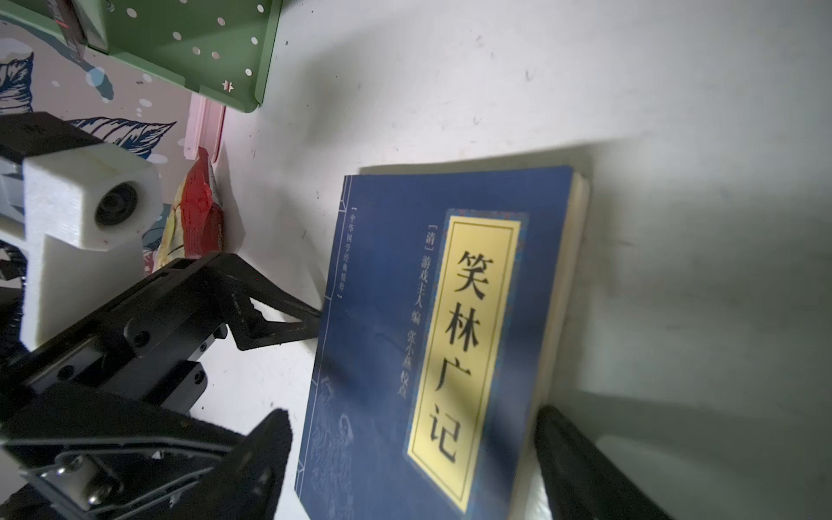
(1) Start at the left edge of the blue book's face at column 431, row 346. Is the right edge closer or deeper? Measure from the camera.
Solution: closer
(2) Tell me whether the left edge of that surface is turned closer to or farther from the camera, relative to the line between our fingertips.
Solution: farther
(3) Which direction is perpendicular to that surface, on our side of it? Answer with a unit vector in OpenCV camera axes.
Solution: (-0.68, -0.08, -0.73)
